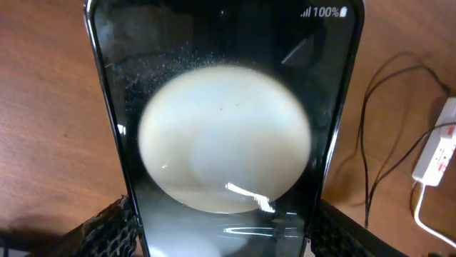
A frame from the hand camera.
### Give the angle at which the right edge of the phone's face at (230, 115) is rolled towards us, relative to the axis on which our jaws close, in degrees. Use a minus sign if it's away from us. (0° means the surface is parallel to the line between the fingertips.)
1

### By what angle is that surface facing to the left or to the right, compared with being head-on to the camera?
left by 1°

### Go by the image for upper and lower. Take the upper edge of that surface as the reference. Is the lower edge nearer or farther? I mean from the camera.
farther

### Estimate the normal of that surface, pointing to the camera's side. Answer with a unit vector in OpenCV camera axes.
[-0.03, 0.42, -0.91]

